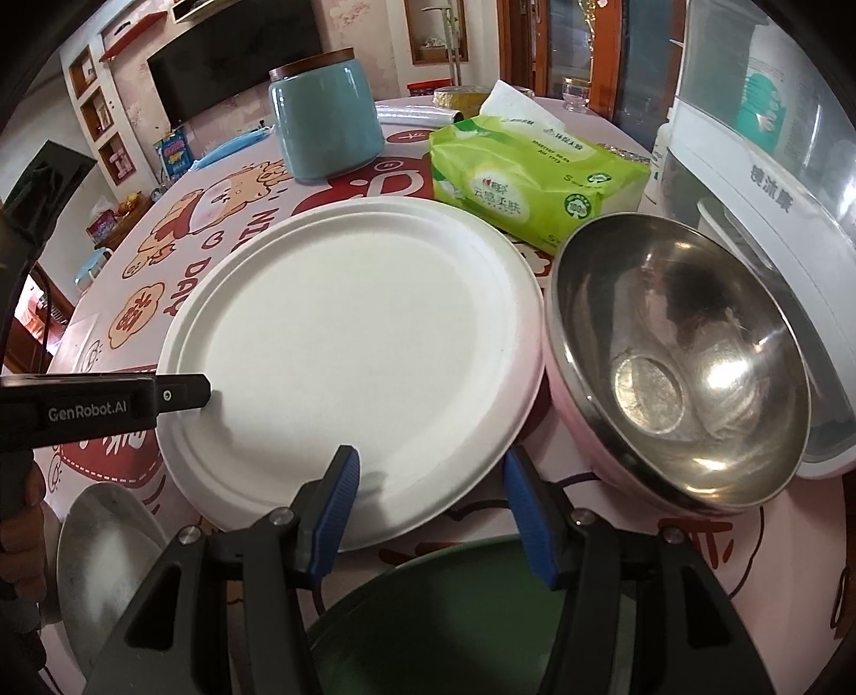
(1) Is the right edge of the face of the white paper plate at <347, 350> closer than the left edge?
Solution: Yes
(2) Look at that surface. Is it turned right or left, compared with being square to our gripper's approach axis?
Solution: Left
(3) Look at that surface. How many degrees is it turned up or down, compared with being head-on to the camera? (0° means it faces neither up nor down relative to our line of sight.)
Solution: 34° up
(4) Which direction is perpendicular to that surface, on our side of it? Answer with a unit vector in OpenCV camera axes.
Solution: x=-0.11, y=-0.55, z=-0.83
